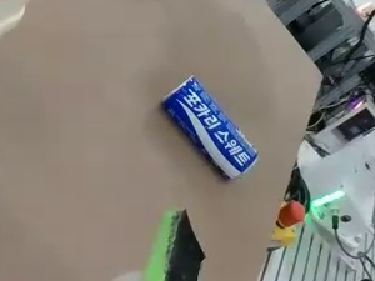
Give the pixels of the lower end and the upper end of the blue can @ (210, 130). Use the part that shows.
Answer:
(246, 171) and (175, 88)
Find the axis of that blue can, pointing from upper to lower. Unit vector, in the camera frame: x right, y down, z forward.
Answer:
x=0.65, y=0.76, z=0.10
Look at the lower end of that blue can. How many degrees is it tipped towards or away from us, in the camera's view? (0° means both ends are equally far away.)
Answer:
7° away.
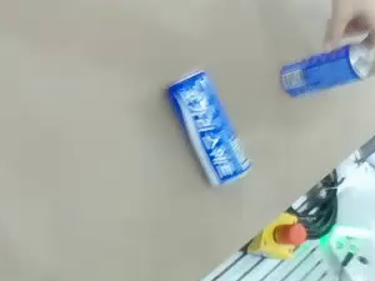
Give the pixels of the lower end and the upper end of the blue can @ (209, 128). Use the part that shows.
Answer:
(231, 180) and (186, 76)
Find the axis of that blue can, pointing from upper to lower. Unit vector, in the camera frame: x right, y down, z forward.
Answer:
x=0.40, y=0.91, z=0.09
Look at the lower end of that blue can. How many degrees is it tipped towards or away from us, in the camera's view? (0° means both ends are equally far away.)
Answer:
5° away.
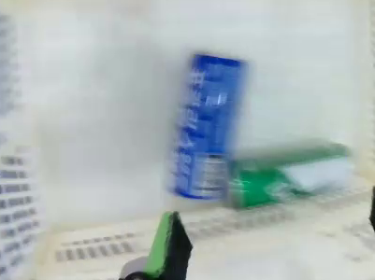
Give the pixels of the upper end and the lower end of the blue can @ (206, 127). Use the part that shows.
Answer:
(220, 56) and (194, 199)
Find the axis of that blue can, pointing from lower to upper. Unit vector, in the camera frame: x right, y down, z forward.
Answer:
x=0.16, y=-0.96, z=-0.21
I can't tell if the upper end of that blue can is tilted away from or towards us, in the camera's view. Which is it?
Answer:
Towards.
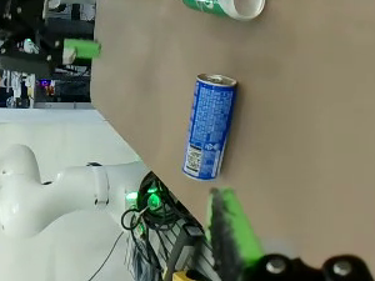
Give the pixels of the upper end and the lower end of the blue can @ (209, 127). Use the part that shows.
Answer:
(219, 75) and (198, 179)
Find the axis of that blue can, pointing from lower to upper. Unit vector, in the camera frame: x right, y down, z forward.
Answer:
x=0.17, y=-0.92, z=-0.35
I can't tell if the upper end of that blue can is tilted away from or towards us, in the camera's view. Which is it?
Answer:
Towards.
